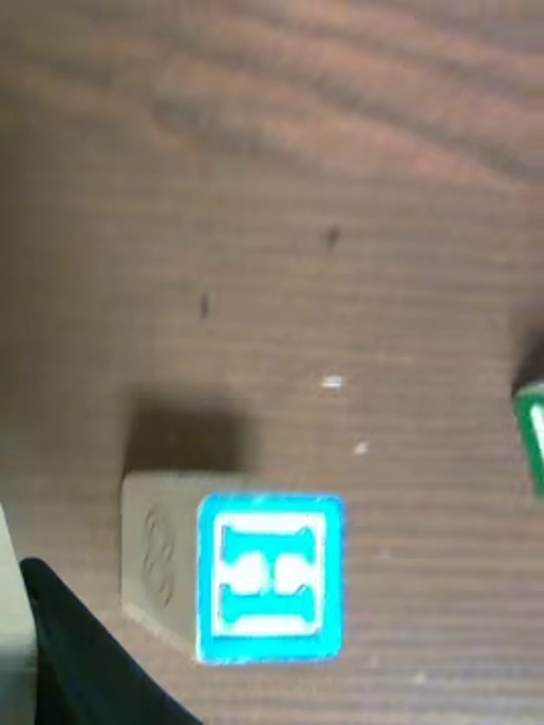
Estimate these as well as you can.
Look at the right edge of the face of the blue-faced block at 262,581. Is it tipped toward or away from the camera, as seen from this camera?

away

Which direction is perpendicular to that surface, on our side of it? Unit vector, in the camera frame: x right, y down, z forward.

x=0.61, y=-0.03, z=-0.79

